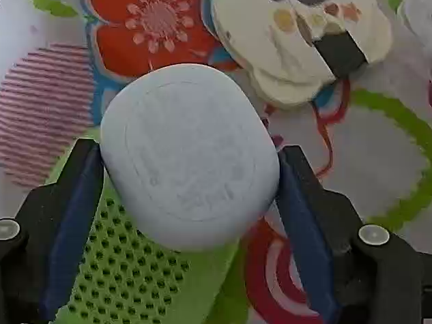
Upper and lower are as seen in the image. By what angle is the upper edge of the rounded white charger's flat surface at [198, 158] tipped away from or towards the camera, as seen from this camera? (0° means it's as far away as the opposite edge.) 11° away from the camera
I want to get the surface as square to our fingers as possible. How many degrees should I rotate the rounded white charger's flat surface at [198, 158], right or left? turn it 4° right
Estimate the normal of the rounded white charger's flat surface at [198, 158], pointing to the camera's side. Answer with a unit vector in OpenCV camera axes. [0.03, -0.18, -0.98]
